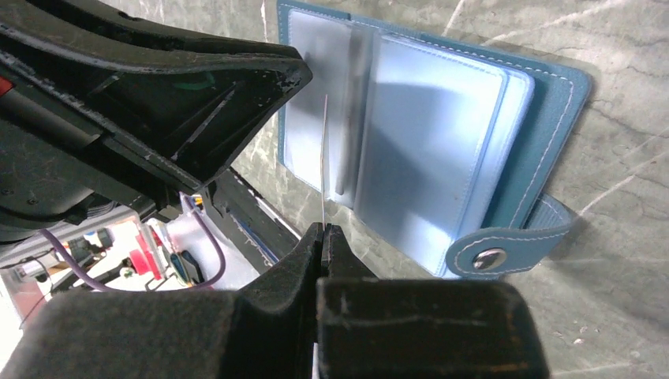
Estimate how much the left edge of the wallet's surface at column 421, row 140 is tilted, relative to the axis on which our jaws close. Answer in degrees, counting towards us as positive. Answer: -51
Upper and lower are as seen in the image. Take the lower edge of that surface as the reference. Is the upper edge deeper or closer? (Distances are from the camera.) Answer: Closer.
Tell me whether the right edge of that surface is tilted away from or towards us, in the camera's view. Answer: Towards.
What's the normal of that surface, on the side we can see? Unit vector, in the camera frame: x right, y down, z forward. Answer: (-0.79, 0.32, -0.52)
